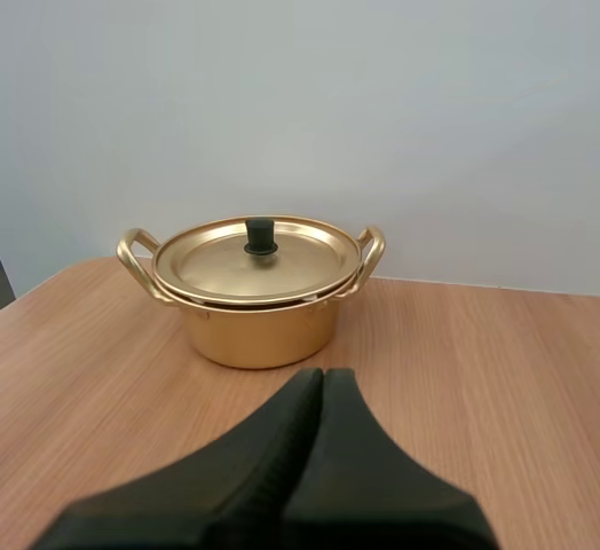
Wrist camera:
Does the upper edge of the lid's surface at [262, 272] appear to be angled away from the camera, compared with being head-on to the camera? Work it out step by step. Normal (right, down, forward): (-0.01, -0.89, -0.45)
Result: Yes.
